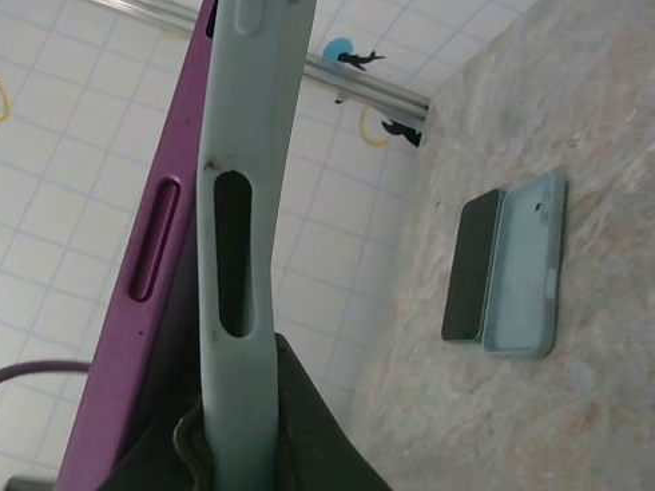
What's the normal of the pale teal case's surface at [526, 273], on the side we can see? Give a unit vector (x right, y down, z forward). [-0.93, -0.32, -0.20]
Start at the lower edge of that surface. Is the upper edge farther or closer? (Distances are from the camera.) Farther.
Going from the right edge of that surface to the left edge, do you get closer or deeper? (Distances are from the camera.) Deeper.
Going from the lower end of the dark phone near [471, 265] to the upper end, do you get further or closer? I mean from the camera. Further.
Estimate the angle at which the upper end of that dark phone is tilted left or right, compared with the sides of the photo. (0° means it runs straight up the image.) 10° right.
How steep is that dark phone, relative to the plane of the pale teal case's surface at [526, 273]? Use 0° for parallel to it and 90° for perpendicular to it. 1°.
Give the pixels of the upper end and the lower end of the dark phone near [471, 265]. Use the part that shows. [485, 188] and [457, 343]
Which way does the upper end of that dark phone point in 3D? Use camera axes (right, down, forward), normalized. [0.26, -0.94, 0.23]
